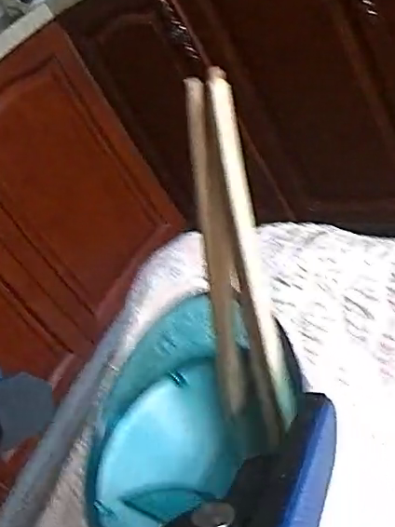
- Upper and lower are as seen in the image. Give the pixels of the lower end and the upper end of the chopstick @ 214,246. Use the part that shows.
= 240,415 and 200,77
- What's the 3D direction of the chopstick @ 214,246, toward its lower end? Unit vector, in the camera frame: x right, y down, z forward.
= (0.13, 0.88, 0.46)
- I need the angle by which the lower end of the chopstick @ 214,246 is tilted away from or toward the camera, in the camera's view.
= 29° away
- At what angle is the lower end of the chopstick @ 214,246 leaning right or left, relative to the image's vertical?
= 7° right
